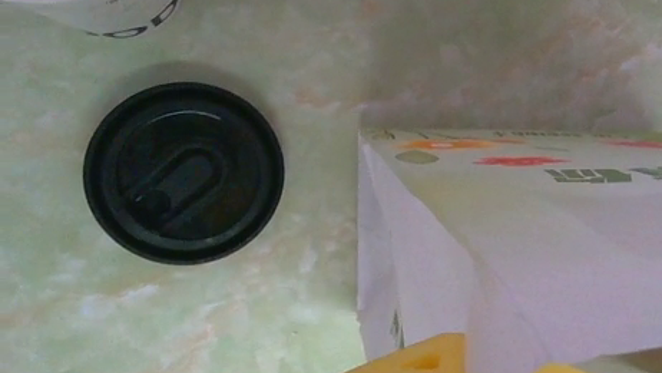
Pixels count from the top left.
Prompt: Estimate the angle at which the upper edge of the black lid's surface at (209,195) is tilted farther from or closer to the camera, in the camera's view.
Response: 4 degrees closer to the camera.

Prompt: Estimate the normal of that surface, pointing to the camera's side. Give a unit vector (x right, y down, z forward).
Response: x=0.32, y=0.05, z=-0.95

